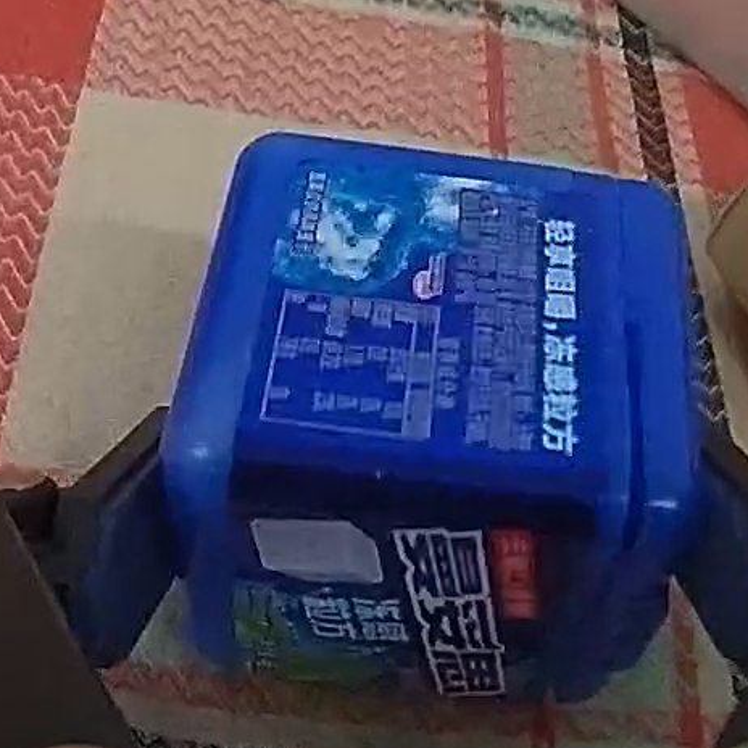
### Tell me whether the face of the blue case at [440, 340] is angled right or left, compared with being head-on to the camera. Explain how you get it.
Normal (right, down, forward): (0.08, -0.56, -0.82)
Result: right

